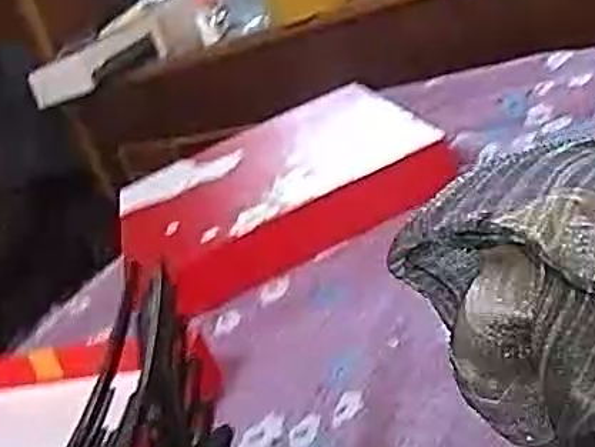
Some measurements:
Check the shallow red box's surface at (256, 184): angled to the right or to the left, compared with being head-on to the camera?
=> Left.
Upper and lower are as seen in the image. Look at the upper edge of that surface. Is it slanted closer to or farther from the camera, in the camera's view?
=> Farther.
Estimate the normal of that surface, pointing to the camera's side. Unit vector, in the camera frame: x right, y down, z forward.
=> [-0.37, -0.86, -0.36]
